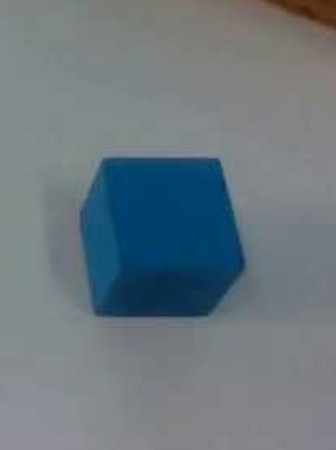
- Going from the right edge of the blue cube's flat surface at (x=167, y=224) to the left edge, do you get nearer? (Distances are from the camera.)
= Yep
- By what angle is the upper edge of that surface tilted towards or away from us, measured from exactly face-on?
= Away from us by 29°
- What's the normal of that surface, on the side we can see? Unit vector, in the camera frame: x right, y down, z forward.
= (0.24, -0.48, -0.85)
